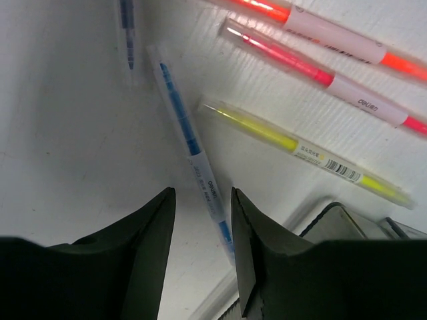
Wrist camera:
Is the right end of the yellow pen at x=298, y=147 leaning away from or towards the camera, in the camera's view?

away

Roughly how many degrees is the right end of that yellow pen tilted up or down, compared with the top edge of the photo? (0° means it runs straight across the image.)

26 deg down

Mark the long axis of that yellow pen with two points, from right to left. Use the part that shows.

x=415, y=203 and x=201, y=101

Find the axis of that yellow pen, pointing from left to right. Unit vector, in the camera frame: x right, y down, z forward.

(0.89, 0.37, 0.25)

